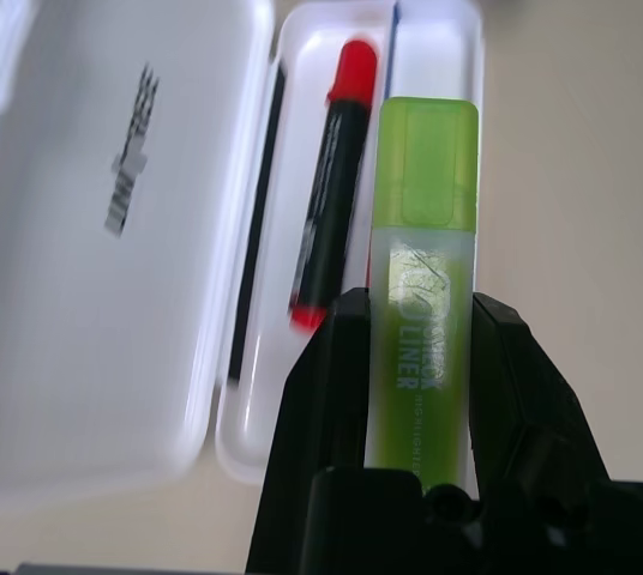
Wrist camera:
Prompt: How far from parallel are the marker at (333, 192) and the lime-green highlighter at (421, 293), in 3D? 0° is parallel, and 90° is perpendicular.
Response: 11°

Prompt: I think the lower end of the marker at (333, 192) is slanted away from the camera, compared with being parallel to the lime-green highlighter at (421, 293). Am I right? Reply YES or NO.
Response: NO

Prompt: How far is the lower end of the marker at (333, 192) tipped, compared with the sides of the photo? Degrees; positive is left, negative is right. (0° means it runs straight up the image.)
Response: 10

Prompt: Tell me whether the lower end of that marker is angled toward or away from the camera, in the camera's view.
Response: Toward the camera

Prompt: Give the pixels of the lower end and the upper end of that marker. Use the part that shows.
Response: (309, 330) and (360, 39)

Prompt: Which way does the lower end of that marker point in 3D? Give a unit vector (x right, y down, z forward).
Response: x=-0.16, y=0.96, z=-0.21

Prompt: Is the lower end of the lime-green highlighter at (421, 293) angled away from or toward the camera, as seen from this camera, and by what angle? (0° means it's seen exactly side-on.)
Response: Toward the camera by 4°

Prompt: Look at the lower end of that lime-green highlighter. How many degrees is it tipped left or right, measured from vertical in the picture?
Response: Left by 2°

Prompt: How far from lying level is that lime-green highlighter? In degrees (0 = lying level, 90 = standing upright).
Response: 9°

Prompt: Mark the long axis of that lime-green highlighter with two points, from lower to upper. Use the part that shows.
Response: (415, 489) and (427, 97)

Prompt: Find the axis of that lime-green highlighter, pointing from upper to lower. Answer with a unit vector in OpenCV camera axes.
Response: x=-0.05, y=1.00, z=-0.07

